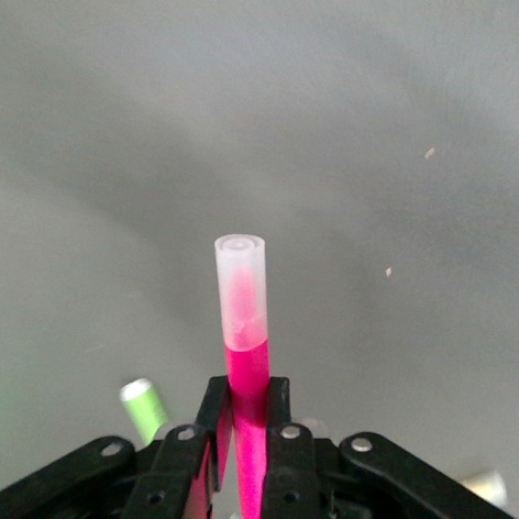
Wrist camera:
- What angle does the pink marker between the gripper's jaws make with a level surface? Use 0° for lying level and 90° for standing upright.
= 10°.
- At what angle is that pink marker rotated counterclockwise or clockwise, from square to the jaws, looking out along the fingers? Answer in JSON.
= {"direction": "none", "degrees": 0}
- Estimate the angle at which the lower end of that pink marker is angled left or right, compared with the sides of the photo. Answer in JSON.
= {"direction": "right", "degrees": 3}
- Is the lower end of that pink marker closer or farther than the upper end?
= Farther.
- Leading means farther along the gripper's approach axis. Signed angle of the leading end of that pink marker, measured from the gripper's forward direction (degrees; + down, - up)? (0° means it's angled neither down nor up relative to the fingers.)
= 75
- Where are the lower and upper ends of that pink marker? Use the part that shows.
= (255,518) and (240,235)
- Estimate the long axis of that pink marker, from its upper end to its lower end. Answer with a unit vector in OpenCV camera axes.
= (0.03, 0.94, 0.34)
